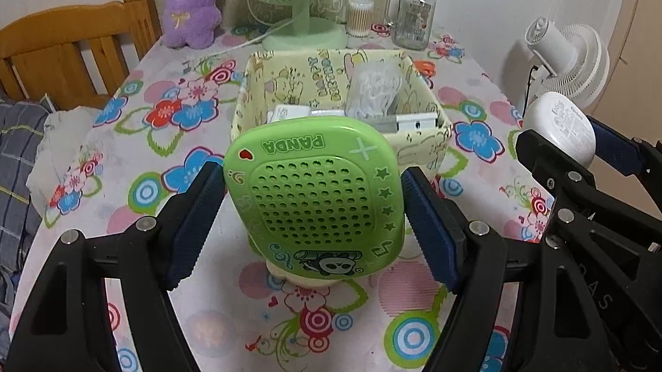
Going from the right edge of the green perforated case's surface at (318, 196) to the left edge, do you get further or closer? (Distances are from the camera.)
Further.
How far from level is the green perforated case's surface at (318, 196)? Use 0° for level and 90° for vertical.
71 deg.
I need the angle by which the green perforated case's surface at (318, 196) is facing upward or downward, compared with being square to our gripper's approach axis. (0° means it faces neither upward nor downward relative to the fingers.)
1 deg downward.
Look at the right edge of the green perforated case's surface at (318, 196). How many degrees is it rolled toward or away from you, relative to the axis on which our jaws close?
11 deg toward me.
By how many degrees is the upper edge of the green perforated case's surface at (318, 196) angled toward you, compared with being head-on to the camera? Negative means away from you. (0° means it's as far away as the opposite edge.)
37
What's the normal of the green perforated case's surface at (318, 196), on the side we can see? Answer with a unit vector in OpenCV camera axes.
[-0.12, 0.57, -0.82]
